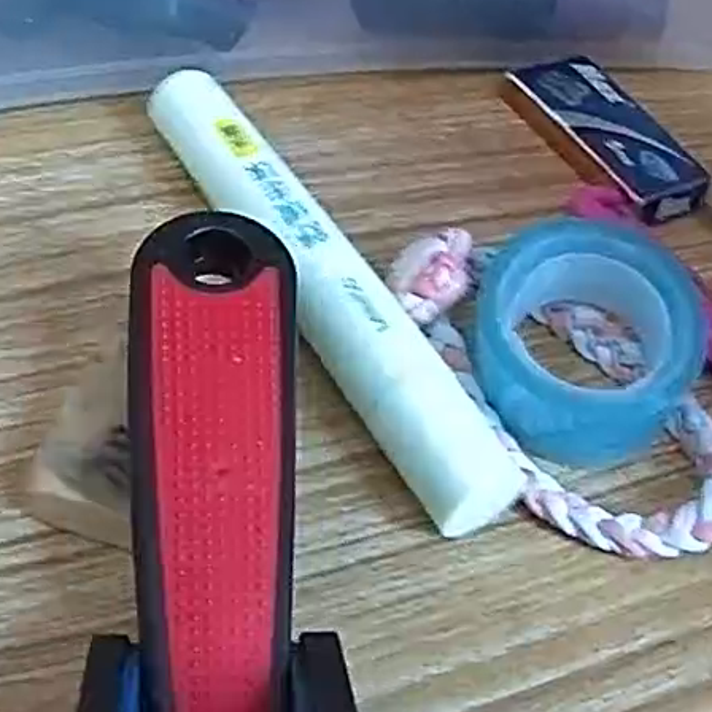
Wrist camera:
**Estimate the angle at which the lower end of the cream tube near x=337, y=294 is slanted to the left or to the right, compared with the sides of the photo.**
36° right

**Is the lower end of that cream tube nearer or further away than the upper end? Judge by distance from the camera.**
nearer

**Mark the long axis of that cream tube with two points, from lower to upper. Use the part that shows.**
x=495, y=520 and x=172, y=73

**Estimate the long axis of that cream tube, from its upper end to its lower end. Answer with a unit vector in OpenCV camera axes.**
x=0.51, y=0.73, z=-0.45

